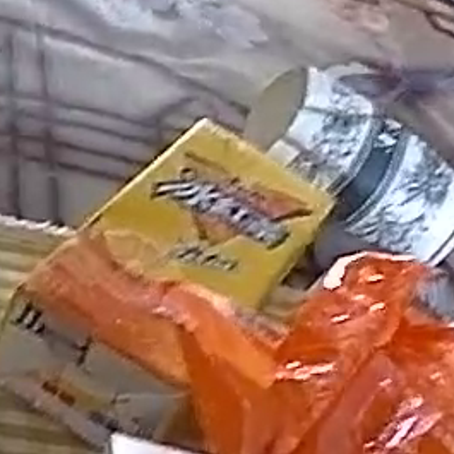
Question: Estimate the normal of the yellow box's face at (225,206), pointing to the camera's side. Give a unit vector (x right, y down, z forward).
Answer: x=0.37, y=-0.73, z=-0.57

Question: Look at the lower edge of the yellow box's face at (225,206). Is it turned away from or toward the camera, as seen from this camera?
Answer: toward

